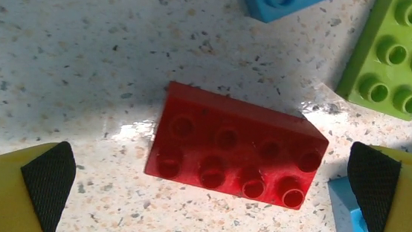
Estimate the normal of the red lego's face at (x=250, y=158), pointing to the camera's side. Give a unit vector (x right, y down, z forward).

[0.07, 0.41, -0.91]

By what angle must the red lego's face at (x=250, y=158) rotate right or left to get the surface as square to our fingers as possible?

turn it 5° left

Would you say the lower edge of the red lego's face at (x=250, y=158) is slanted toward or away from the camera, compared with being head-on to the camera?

away from the camera

